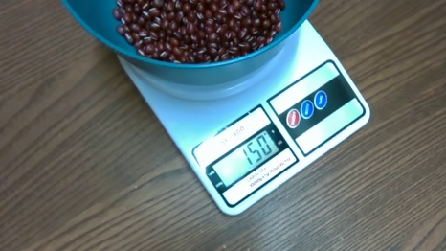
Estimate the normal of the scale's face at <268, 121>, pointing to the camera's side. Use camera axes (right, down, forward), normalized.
(0.03, -0.22, -0.98)

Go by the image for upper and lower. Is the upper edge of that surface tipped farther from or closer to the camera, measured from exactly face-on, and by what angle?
farther from the camera by 13 degrees

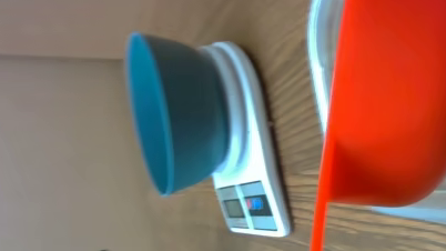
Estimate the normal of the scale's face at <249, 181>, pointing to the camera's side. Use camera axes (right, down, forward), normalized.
(-0.90, 0.20, -0.39)

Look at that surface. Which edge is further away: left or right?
the left edge

